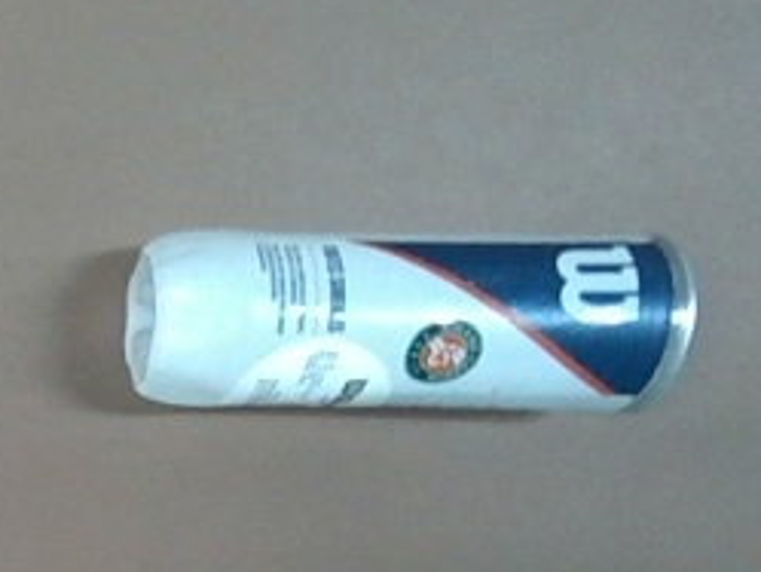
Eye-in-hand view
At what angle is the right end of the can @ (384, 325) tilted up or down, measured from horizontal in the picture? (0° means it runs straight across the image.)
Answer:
1 degree down
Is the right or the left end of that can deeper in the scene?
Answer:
The right end
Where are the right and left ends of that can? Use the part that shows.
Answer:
(692, 332) and (127, 318)
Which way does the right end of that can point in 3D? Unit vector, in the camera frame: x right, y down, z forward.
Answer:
[0.93, 0.07, 0.37]
